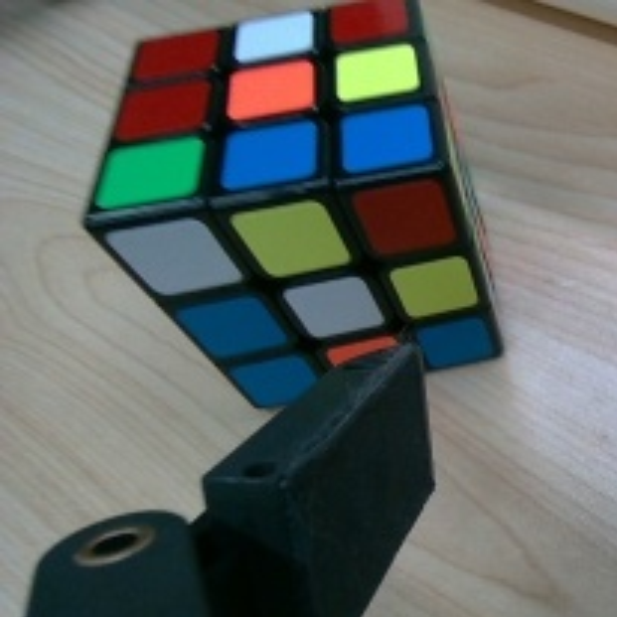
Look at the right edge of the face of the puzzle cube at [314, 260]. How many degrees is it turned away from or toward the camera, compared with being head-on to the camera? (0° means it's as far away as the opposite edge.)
3 degrees toward the camera
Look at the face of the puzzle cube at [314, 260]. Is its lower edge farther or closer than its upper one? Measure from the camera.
Farther
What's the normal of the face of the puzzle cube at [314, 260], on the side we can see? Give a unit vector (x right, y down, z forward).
x=-0.04, y=0.75, z=-0.67
